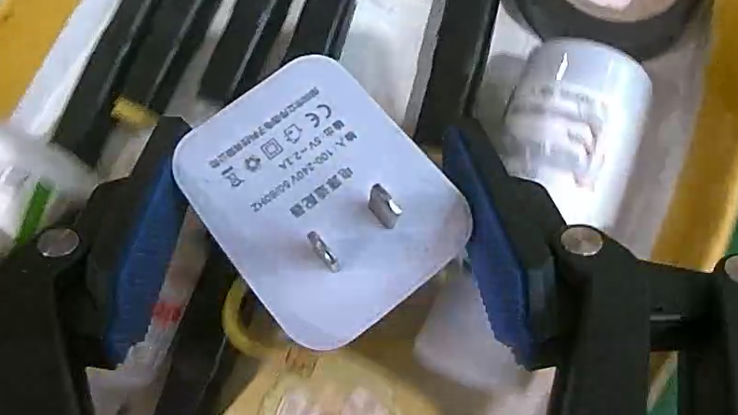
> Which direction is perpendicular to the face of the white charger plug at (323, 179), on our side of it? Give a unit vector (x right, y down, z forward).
[0.01, -0.24, -0.97]
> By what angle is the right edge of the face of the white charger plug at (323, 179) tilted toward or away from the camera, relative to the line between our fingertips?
4 deg toward the camera
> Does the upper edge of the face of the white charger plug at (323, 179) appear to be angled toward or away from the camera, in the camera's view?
away from the camera
